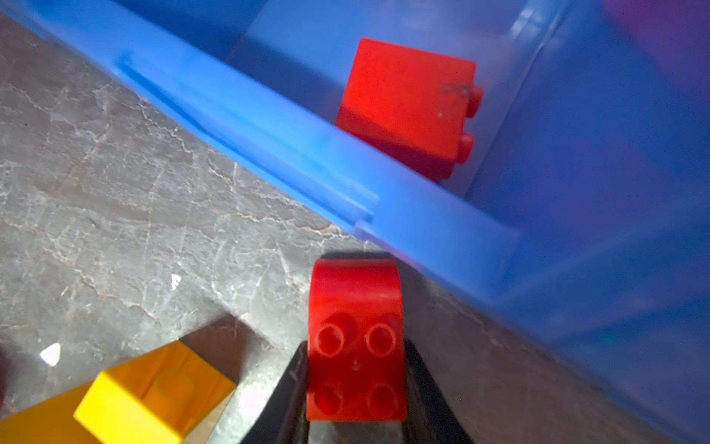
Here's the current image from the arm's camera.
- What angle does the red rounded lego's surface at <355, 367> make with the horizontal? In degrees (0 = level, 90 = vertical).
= 1°
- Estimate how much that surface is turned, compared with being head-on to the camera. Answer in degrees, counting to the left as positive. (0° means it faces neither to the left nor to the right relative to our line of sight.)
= 2
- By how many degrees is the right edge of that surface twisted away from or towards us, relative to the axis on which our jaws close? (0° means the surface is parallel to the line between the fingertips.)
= 3° towards
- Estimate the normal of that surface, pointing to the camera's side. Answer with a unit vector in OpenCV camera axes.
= x=-0.03, y=-0.16, z=-0.99
